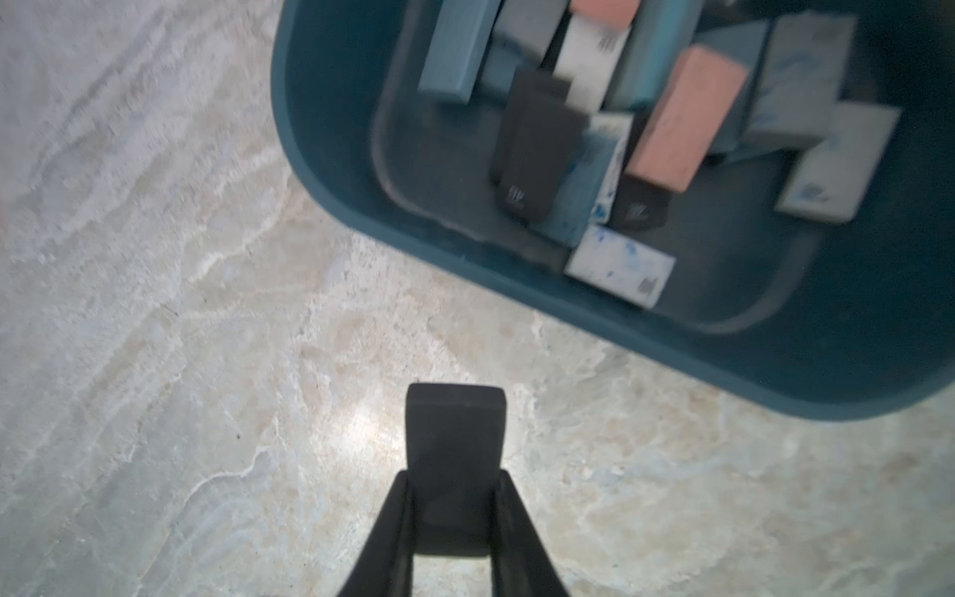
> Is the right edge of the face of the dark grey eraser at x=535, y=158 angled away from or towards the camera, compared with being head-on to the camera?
towards
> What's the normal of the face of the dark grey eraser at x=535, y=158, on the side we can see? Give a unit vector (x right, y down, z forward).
x=-0.30, y=0.37, z=-0.88
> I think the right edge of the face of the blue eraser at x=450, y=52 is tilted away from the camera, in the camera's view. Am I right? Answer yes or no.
no
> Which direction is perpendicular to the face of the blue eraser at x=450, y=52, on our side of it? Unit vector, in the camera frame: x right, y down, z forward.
x=-0.39, y=-0.01, z=-0.92
